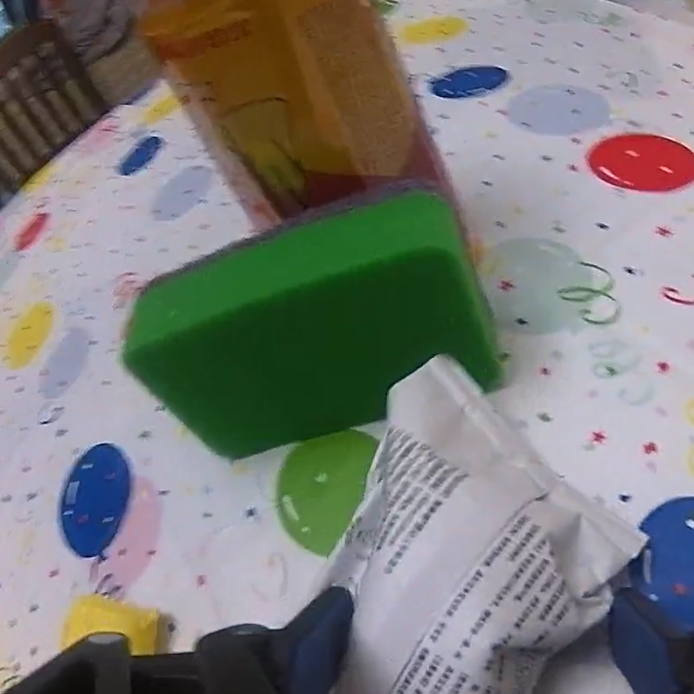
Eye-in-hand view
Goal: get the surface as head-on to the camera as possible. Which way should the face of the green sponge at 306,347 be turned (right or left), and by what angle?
Turn it 3 degrees right.
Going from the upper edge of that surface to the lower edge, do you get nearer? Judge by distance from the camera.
No.
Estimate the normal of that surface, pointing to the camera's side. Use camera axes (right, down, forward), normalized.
(0.00, 0.74, -0.67)
